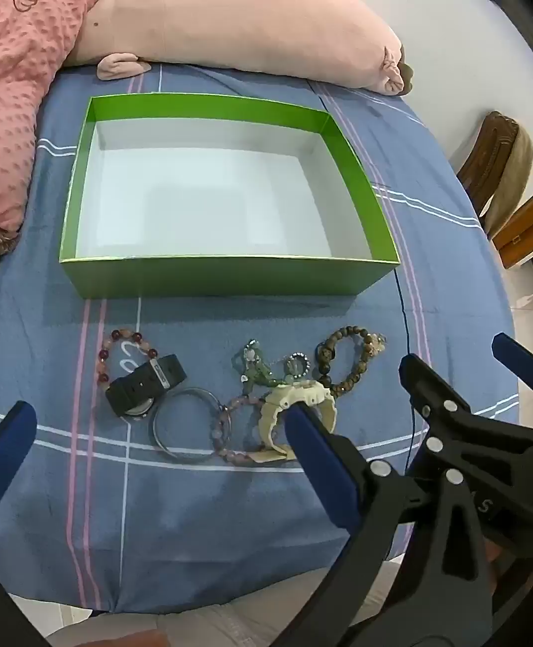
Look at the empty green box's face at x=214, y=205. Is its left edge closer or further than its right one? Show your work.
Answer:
Normal (right, down, forward): x=0.32, y=-0.27, z=-0.91
Result: closer
